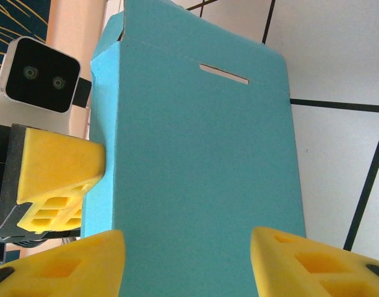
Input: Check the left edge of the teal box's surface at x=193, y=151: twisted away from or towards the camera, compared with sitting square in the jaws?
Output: Towards.
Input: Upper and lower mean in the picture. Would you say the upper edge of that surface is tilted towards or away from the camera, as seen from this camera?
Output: Away.
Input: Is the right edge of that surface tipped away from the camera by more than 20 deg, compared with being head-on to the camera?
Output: Yes.
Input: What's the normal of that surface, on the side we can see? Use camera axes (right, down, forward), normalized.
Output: [0.58, -0.17, -0.79]
